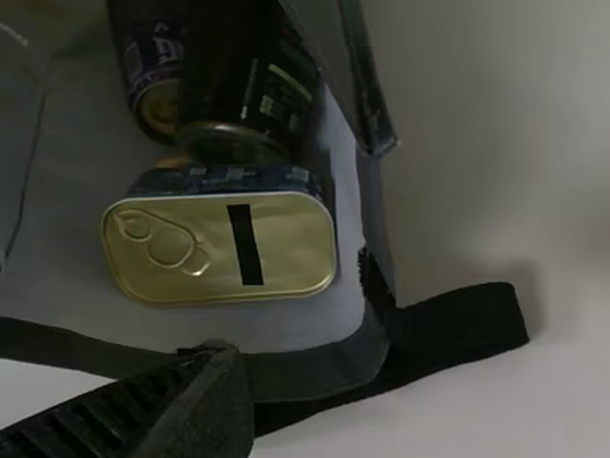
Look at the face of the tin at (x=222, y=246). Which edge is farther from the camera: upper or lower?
The lower edge.
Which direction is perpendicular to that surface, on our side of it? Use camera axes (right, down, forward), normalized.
x=-0.05, y=0.38, z=-0.93
